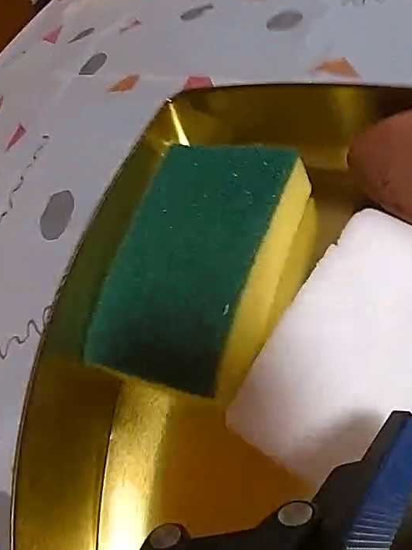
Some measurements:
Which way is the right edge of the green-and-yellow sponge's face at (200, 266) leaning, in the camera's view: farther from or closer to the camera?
Closer to the camera
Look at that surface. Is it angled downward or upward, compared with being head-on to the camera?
Upward
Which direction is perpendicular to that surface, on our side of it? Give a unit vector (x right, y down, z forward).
[-0.44, -0.43, -0.79]
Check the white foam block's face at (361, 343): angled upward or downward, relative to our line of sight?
Upward
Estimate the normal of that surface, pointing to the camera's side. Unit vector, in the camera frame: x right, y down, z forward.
[-0.37, -0.40, -0.84]
